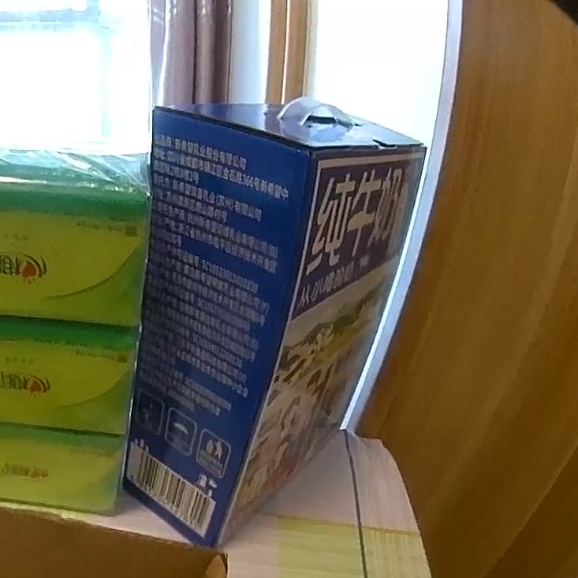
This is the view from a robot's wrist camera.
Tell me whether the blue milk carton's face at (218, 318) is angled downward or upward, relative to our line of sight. down
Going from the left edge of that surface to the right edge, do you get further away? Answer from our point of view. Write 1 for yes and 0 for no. 0
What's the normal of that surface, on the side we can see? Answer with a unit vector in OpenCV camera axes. (-0.42, 0.27, -0.86)
